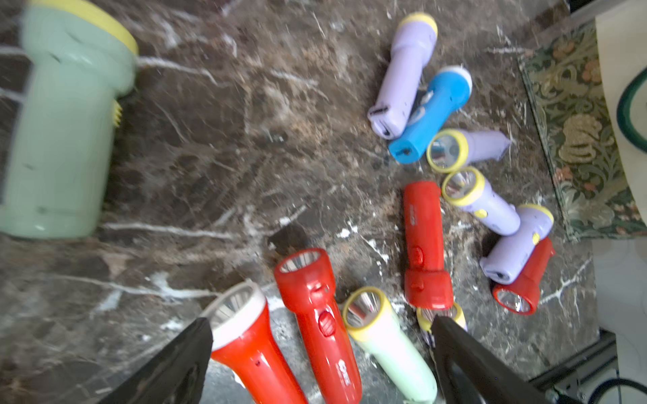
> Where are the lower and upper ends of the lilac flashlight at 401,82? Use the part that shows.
384,138 and 421,12
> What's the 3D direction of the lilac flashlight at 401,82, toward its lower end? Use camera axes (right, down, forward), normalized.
[-0.33, 0.93, -0.17]
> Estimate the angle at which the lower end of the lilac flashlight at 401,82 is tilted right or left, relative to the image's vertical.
left by 16°
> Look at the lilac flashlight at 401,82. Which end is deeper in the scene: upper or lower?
upper
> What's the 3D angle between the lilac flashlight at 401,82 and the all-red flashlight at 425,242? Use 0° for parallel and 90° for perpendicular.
18°
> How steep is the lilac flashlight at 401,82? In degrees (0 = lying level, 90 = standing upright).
3°
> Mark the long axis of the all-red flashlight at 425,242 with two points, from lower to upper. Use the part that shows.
428,308 and 422,181
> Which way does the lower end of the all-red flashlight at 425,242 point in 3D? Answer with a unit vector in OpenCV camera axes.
[-0.02, 0.99, -0.16]
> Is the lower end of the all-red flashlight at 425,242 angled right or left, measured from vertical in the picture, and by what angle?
right by 3°
